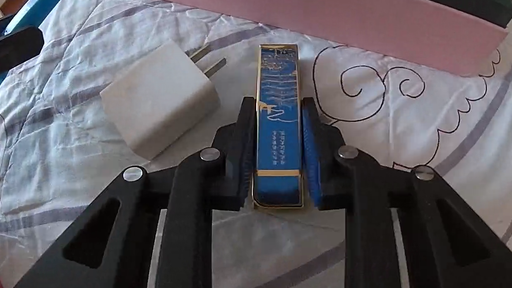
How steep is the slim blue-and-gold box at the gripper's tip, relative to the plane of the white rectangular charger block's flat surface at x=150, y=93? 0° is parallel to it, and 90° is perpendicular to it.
6°.
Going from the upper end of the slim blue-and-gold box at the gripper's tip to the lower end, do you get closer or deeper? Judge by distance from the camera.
Closer.
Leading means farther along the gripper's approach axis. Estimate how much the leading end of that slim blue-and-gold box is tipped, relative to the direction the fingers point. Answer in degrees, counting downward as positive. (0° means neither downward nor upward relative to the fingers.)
-34
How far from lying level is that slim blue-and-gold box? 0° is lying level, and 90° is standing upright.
3°.
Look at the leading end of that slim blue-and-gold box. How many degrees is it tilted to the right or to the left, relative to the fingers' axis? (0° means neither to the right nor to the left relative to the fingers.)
0°.
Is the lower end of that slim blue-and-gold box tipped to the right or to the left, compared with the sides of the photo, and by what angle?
1° right.
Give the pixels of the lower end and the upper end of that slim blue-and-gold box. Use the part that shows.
x=281, y=207 and x=279, y=44
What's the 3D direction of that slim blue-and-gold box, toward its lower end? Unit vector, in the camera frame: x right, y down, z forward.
(-0.03, 0.95, -0.31)
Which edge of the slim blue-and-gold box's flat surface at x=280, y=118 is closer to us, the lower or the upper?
Lower.
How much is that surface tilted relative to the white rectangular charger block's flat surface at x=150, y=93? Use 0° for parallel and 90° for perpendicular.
8°.
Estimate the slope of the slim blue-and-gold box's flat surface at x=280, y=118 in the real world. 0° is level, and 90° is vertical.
4°.
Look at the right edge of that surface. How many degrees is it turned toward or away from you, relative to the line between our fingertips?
1° toward.
